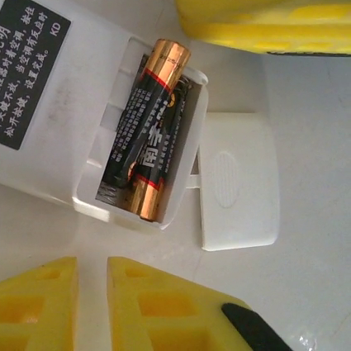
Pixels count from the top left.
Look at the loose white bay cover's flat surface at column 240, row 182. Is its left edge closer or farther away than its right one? closer
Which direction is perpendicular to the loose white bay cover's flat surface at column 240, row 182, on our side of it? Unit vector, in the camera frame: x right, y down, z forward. x=0.48, y=-0.01, z=-0.88
